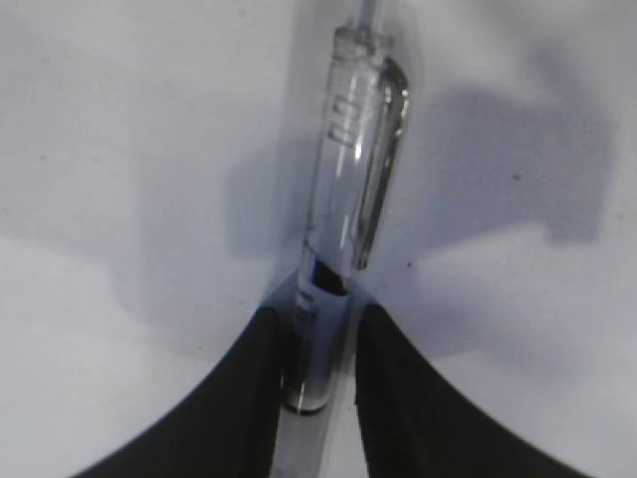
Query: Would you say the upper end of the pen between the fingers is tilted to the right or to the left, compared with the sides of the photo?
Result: To the right
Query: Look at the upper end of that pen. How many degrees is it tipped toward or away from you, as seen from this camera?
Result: 25° toward me
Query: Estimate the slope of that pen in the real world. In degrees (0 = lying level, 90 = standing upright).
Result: 2°
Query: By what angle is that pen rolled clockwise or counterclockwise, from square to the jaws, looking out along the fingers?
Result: 9° clockwise
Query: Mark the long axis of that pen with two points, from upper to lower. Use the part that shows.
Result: (385, 1) and (301, 414)
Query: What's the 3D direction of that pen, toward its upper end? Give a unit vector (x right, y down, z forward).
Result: [0.17, -0.89, -0.42]
